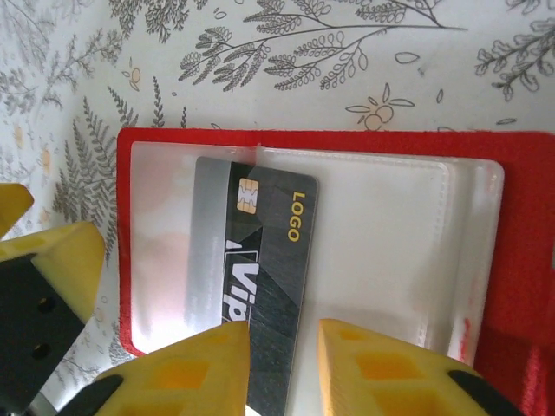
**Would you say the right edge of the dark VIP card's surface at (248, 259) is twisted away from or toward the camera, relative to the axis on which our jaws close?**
toward

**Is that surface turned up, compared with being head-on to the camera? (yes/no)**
no

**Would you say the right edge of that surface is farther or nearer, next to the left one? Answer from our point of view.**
nearer

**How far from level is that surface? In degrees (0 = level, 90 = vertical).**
2°

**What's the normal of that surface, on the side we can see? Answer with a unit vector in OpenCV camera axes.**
x=-0.58, y=0.10, z=-0.81

